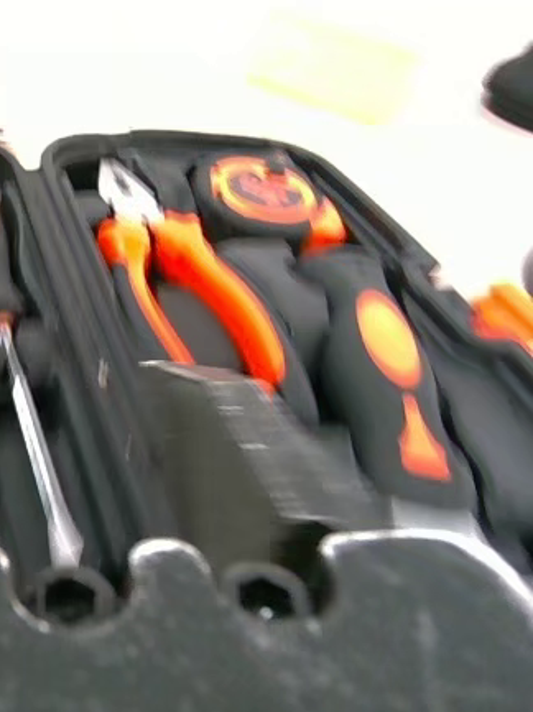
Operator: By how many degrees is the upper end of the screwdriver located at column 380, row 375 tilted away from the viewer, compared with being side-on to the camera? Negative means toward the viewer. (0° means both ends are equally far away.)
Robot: 41
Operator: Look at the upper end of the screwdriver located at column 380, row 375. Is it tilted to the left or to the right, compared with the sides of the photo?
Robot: To the left
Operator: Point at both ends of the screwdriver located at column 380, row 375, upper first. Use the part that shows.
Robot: column 338, row 242 and column 424, row 517
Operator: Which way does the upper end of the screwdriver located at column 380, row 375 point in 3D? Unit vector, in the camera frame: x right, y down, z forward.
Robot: x=-0.11, y=-0.72, z=0.68
